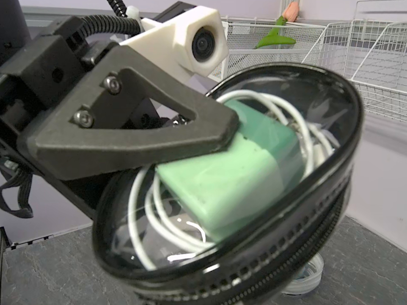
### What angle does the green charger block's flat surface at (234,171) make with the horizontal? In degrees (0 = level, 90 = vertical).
28°

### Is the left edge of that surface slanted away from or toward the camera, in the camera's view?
Away

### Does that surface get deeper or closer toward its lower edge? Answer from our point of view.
Closer

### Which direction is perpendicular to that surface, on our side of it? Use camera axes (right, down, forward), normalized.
x=-0.29, y=-0.68, z=-0.68

